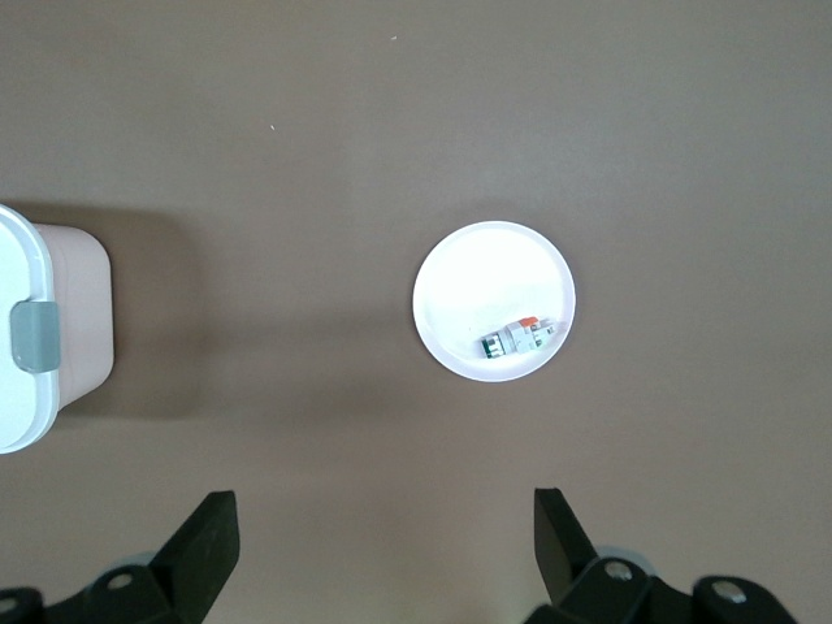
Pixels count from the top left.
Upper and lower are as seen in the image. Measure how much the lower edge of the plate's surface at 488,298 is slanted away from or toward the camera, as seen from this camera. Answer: Away from the camera by 7°.
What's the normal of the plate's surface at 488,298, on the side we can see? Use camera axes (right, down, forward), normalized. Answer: x=-0.03, y=0.15, z=-0.99
